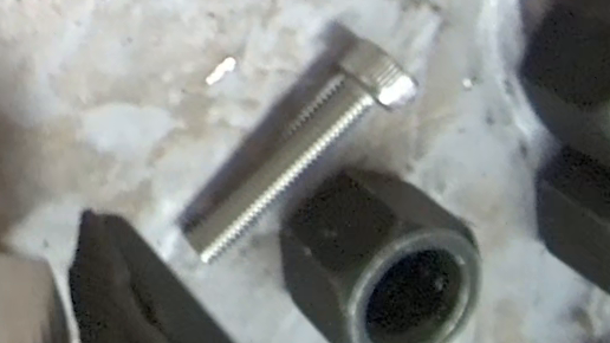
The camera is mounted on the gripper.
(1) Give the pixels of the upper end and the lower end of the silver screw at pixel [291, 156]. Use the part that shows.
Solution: [389, 55] and [197, 253]
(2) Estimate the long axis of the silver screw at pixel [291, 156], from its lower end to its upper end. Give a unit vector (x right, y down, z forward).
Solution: (0.70, -0.72, -0.05)
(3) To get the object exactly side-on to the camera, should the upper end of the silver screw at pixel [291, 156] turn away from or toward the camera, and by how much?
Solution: Turn it away from the camera by 3°
